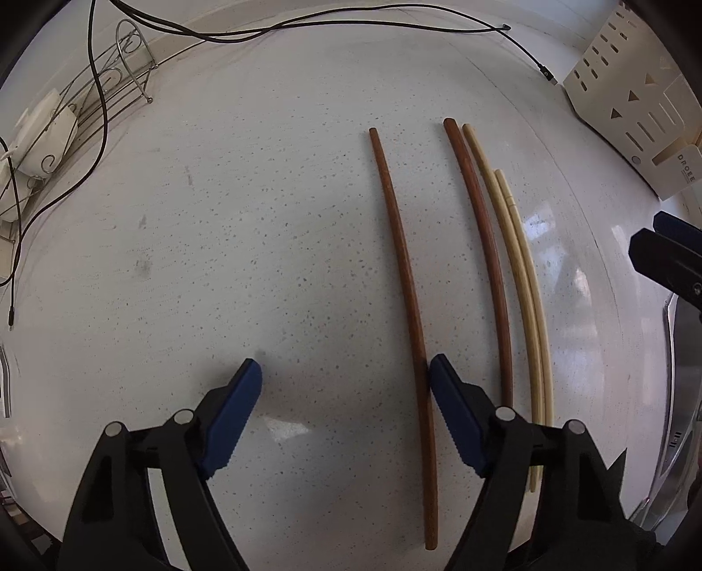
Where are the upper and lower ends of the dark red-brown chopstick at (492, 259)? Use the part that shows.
(447, 118) and (506, 407)
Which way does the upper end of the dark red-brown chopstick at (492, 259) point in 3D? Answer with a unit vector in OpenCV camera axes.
x=-0.10, y=-0.98, z=0.18
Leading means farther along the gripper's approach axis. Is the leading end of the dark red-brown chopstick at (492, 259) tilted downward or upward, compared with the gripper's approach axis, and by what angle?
66 degrees up.
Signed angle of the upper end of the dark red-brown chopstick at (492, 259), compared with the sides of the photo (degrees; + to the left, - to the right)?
12
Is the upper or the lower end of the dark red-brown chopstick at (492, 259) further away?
Upper.
